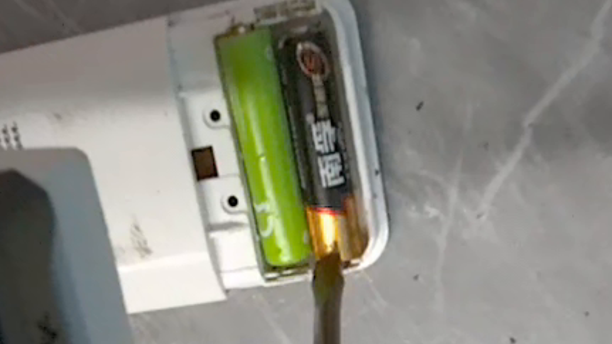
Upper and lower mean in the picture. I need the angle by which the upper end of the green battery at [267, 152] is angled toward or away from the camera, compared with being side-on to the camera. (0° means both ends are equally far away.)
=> toward the camera by 6 deg
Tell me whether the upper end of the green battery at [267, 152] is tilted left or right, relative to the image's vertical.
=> left
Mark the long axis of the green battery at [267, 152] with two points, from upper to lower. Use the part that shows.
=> [241, 29] and [291, 269]
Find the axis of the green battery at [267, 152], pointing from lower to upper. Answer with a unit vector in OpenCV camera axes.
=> (-0.21, -0.97, -0.14)
